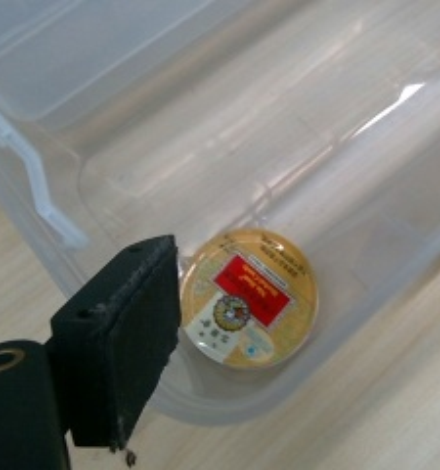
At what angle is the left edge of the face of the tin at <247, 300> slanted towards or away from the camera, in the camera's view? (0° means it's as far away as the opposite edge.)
Away by 5 deg.
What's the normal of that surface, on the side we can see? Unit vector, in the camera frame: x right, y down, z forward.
[-0.15, -0.27, -0.95]
